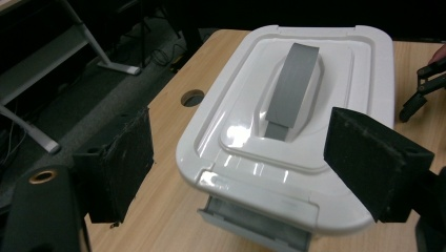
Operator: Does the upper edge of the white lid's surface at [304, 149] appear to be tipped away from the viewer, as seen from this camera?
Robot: yes
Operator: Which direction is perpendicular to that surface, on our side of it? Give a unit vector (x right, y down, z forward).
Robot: [-0.21, -0.64, -0.74]
